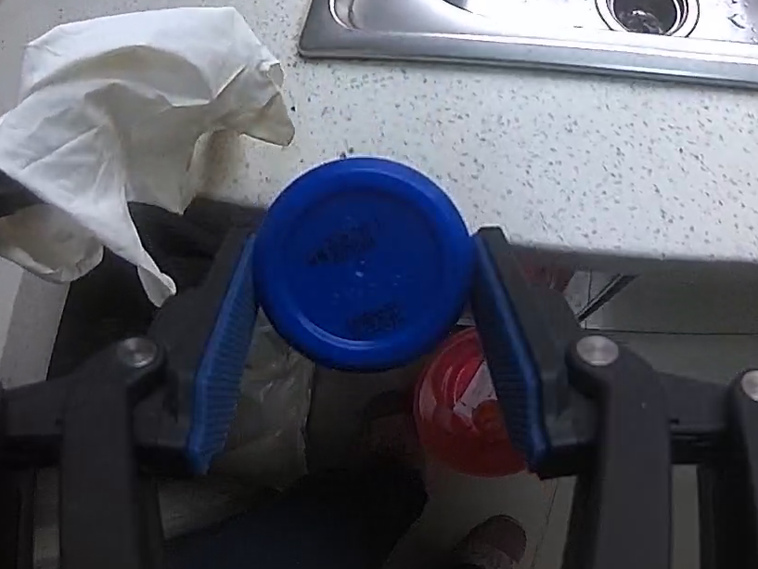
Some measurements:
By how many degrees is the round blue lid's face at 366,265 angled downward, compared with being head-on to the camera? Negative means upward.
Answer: 8
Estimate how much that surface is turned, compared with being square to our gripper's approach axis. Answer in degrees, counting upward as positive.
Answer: 24
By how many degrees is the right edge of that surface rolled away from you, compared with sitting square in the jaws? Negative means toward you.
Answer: -4
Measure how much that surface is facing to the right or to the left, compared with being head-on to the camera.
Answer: 4° left
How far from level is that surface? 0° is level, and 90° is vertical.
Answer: 22°
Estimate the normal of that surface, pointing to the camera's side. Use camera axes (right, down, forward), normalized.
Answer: [-0.05, 0.17, -0.98]
